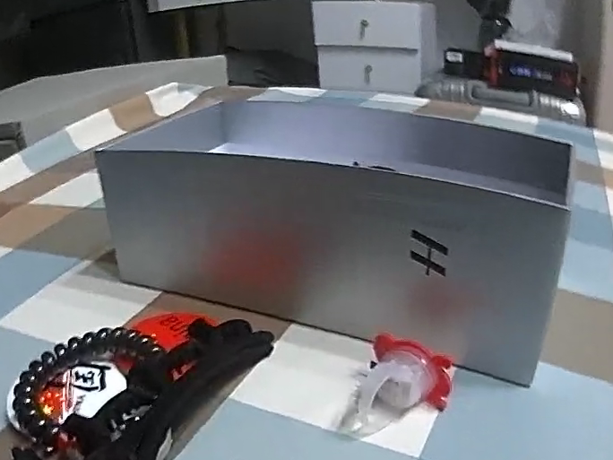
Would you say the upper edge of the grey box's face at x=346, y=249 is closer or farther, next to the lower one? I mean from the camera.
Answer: closer
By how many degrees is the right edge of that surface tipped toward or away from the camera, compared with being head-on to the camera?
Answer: toward by 25 deg
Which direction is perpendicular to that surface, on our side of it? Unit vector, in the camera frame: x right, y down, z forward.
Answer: (-0.44, 0.36, -0.82)
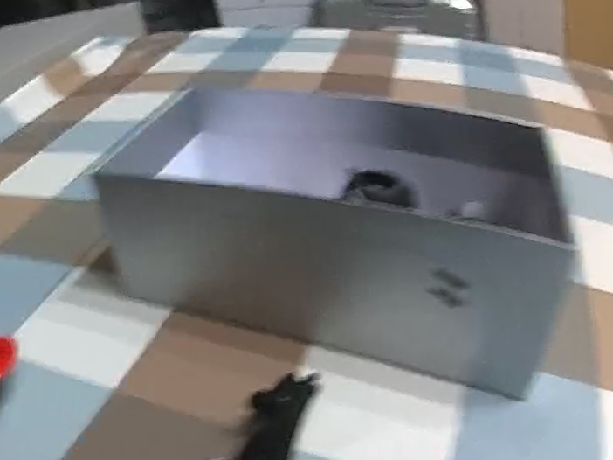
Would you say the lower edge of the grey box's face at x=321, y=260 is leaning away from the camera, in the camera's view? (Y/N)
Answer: Y
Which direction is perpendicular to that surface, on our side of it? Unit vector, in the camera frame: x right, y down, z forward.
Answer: (-0.29, 0.52, -0.80)
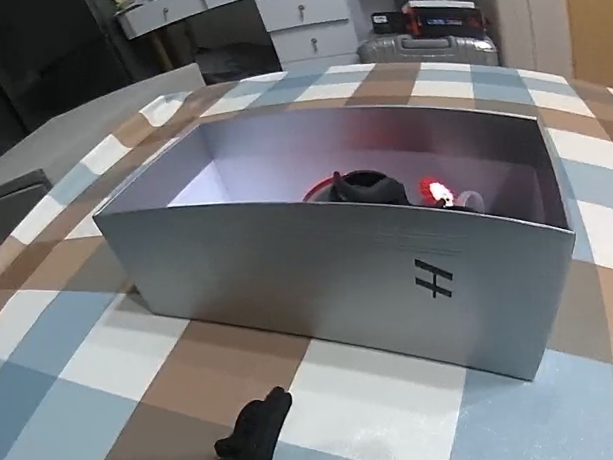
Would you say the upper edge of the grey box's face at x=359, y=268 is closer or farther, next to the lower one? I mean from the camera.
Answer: closer
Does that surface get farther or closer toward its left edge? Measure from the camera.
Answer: farther
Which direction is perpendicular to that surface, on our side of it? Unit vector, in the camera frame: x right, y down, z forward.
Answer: (-0.34, 0.56, -0.75)
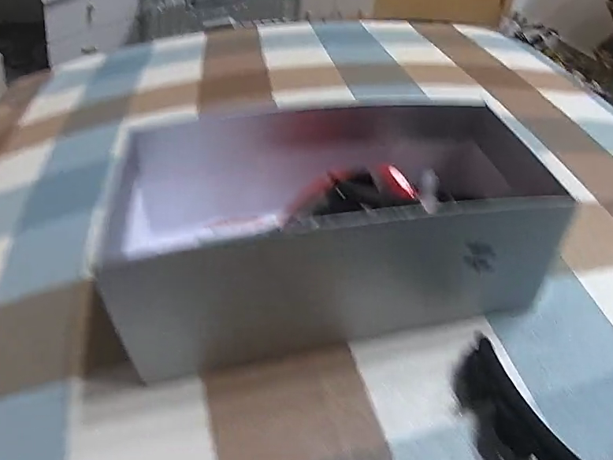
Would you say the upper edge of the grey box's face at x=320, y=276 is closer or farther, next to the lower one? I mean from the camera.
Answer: closer
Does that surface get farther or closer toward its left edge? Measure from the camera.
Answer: closer
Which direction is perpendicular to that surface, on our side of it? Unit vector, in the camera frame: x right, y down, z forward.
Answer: (0.17, 0.60, -0.78)
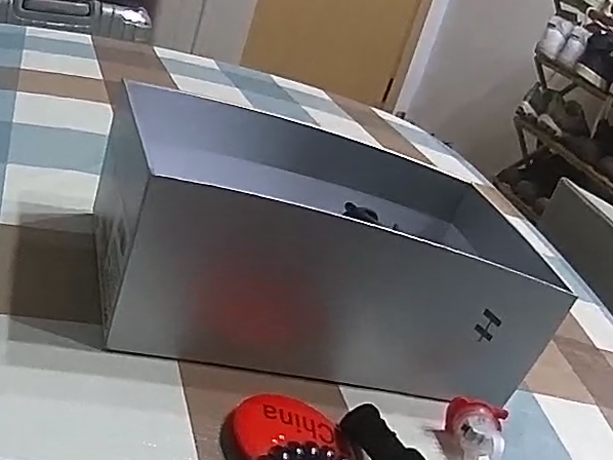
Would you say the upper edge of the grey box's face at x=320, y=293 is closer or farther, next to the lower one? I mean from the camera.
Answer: closer
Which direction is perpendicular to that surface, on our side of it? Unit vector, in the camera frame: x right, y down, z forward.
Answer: (0.30, 0.48, -0.82)
